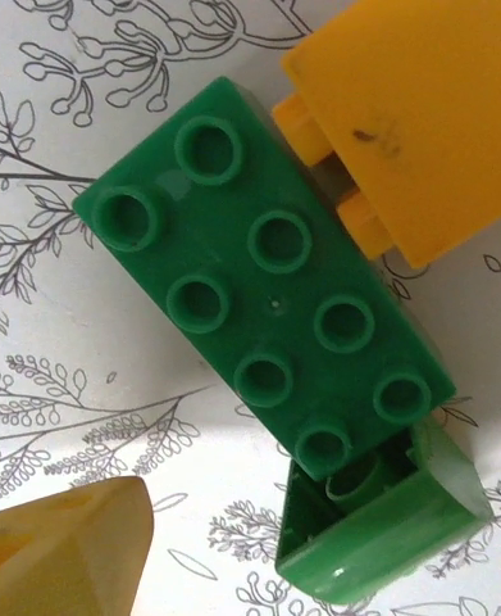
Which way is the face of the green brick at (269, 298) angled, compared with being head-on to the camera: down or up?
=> Down.
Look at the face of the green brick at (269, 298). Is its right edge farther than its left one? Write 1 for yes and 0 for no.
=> 0
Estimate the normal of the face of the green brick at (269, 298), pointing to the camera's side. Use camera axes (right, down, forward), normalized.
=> x=-0.18, y=0.31, z=-0.93
